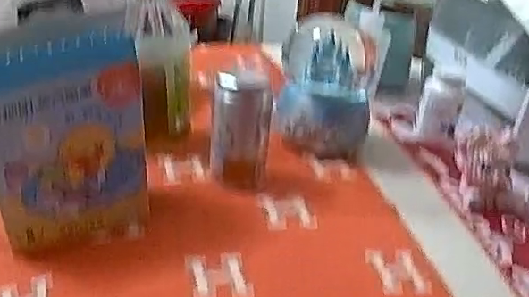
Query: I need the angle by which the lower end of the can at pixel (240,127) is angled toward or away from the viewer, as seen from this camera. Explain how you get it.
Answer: Ends: lower (233,187); upper (248,67)
Axis, upper to lower (right, down, forward): (-0.13, 0.92, 0.38)
Result: 21 deg away from the viewer
